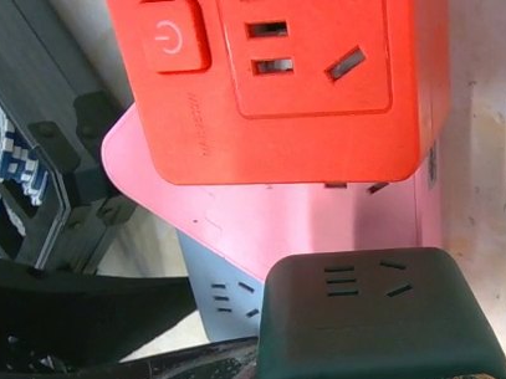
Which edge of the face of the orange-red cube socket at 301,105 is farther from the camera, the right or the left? left
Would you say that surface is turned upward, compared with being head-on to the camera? no
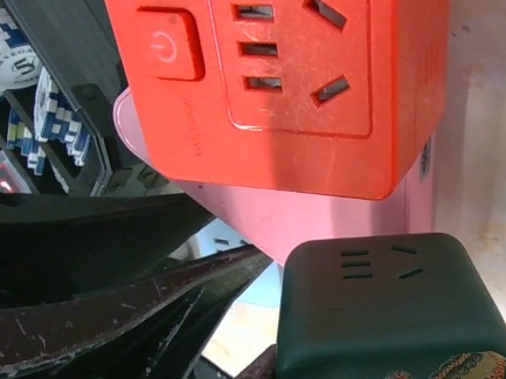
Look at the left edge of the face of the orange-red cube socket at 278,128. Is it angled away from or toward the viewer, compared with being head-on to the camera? away
